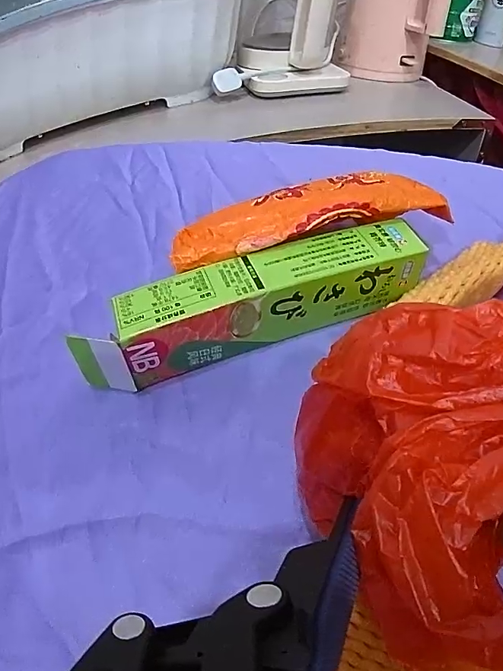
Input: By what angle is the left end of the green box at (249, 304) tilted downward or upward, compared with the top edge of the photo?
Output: 19 degrees down
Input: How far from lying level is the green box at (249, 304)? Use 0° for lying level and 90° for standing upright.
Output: 2 degrees
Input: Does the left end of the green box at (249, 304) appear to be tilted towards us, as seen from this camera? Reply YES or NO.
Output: YES
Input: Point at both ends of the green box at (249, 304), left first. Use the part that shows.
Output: (76, 371) and (428, 250)
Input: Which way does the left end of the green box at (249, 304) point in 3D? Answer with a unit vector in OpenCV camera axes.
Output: [-0.93, 0.32, -0.19]
